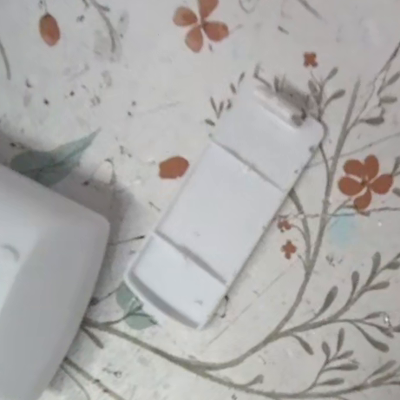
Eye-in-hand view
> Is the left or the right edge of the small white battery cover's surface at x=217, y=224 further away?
left
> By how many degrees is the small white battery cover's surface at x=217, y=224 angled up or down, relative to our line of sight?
4° up
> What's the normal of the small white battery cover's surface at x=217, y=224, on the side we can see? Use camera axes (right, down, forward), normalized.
(-0.32, -0.10, -0.94)
